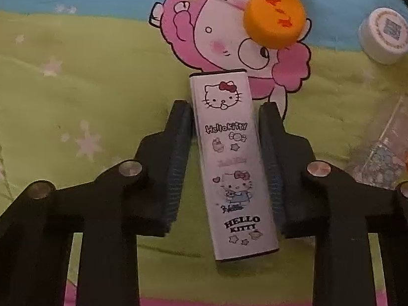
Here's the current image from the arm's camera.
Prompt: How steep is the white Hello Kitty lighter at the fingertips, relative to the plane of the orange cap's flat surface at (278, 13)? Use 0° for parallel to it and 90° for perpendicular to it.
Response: 4°

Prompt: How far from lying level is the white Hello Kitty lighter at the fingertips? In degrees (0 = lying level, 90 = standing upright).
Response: 1°

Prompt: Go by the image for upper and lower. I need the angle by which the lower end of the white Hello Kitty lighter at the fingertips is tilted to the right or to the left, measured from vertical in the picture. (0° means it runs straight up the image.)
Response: 10° right

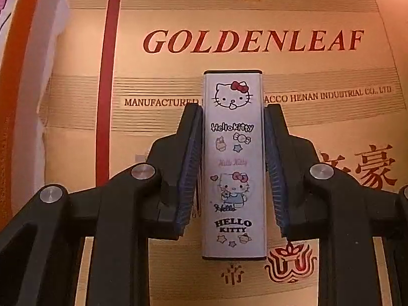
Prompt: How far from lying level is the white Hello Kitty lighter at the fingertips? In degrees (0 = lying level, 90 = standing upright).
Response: 0°

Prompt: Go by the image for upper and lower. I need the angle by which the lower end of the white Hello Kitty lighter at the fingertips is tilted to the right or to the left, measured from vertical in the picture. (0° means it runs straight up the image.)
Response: 1° left

